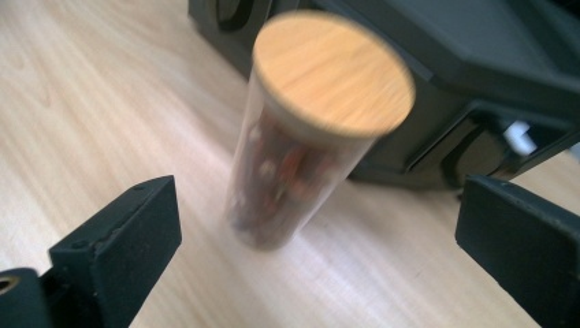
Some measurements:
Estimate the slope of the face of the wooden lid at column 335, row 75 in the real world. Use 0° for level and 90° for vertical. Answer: 0°
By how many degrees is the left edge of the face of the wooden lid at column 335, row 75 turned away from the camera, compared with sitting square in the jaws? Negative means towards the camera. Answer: -14
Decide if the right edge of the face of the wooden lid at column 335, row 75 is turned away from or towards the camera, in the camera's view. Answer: Away
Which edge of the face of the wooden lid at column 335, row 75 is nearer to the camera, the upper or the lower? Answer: Lower
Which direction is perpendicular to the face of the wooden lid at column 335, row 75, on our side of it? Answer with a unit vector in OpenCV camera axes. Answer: x=0.25, y=-0.51, z=-0.82
